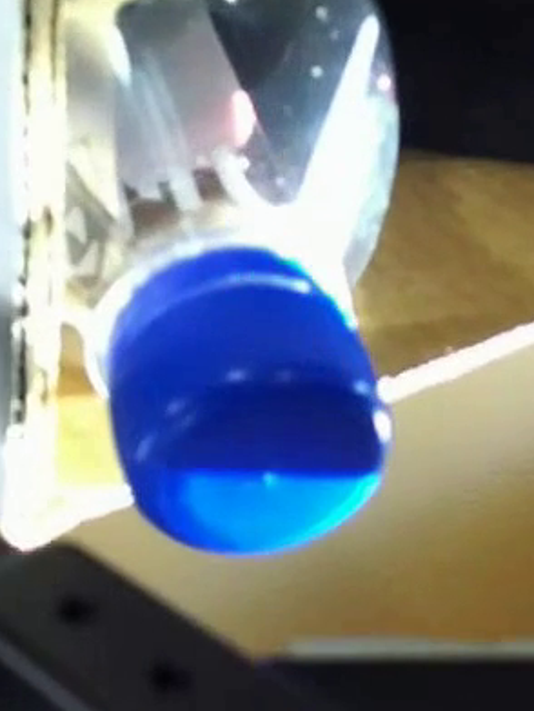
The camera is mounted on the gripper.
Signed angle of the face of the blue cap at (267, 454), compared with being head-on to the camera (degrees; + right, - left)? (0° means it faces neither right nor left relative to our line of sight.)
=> 15
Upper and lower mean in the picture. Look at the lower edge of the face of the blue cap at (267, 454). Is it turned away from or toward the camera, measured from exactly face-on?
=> Away.
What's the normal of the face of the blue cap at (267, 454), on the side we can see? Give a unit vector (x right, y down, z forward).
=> (0.21, 0.50, -0.84)
